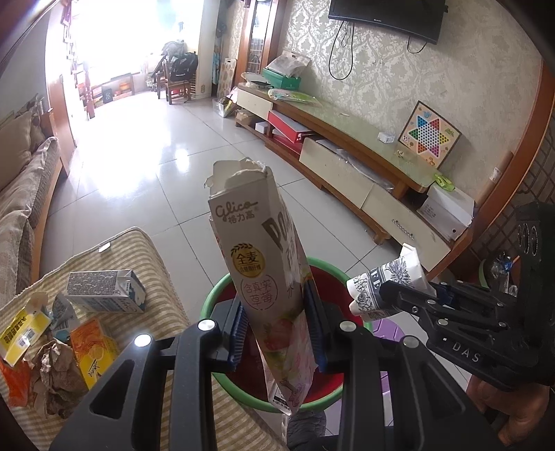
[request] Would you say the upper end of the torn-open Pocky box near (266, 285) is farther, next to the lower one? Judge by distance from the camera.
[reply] no
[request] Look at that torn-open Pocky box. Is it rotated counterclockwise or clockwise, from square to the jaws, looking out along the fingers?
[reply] CCW
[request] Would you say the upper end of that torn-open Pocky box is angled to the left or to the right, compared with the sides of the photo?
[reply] left
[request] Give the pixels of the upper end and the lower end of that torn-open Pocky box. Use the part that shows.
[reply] (242, 155) and (294, 412)
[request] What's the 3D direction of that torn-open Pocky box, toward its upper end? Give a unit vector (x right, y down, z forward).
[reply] (-0.14, -0.95, -0.28)
